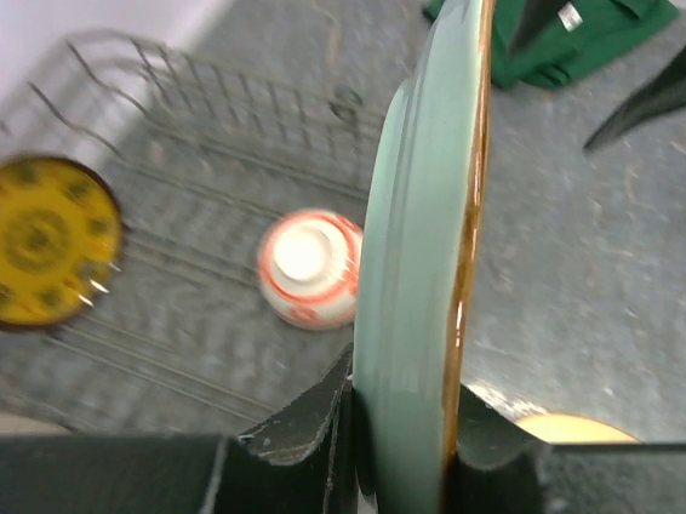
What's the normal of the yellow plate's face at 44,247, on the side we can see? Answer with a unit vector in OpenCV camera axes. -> [0.88, 0.22, -0.42]
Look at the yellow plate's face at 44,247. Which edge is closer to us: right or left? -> left
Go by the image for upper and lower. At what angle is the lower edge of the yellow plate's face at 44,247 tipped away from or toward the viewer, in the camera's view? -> away by 14 degrees
